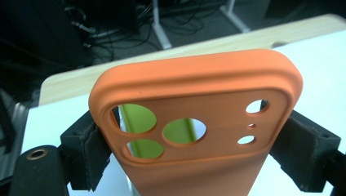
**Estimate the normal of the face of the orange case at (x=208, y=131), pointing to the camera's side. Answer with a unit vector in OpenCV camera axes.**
(0.03, 0.63, -0.78)

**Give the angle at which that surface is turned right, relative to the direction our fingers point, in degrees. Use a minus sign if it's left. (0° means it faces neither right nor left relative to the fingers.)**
2

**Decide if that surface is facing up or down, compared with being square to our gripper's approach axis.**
down

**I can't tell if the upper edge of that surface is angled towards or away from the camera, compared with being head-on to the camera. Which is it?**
towards

